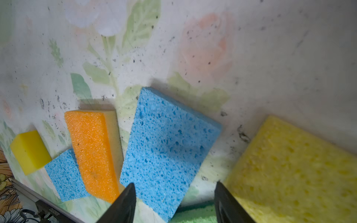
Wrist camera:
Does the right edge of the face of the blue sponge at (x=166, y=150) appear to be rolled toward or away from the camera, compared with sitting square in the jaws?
toward
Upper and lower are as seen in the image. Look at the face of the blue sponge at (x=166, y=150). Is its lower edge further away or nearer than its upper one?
further away
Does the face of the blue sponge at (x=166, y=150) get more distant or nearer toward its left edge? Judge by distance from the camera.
more distant
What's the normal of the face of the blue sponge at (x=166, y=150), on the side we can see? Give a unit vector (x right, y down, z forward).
x=-0.38, y=0.21, z=-0.90
